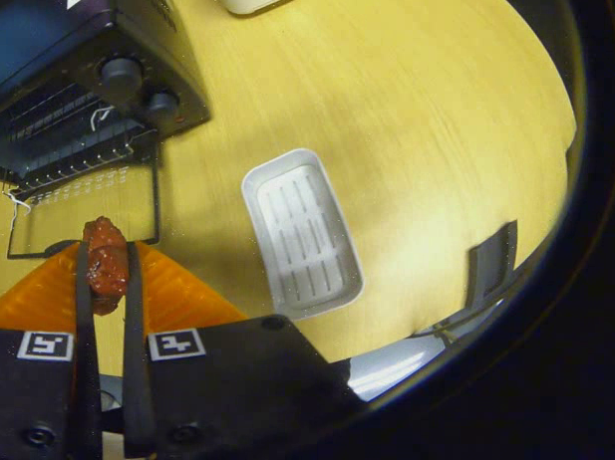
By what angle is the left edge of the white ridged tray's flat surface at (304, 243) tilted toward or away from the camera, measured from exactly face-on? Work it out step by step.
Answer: Normal (right, down, forward): x=-0.12, y=-0.04, z=-0.99
Result: 7° away.
